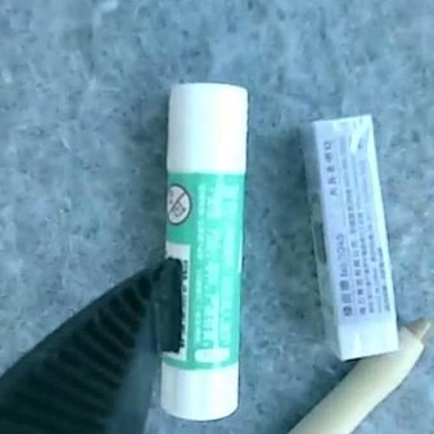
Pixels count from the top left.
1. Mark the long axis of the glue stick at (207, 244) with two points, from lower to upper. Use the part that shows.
(209, 420) and (205, 83)
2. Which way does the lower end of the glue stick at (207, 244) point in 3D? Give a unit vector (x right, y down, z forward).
x=0.01, y=1.00, z=0.06
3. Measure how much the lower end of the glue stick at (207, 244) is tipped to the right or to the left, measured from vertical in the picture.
Right by 1°
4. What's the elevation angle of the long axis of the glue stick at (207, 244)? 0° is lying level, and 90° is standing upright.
2°
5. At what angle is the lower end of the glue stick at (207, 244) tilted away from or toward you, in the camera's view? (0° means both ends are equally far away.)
Away by 7°
